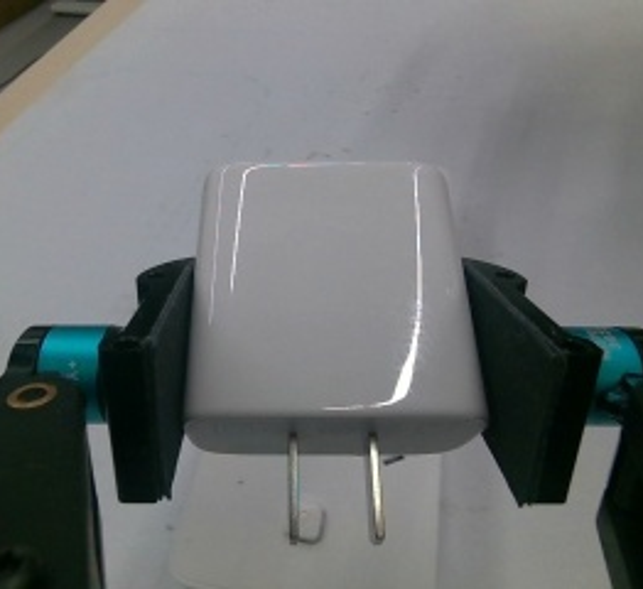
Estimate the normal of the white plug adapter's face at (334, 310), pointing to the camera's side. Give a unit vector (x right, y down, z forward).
(0.04, -0.48, -0.88)
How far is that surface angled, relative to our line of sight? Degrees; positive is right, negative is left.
4
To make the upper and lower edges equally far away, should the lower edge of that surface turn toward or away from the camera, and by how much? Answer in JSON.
{"turn": "away", "degrees": 27}
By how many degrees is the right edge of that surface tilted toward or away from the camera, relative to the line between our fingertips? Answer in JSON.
{"direction": "toward", "degrees": 2}
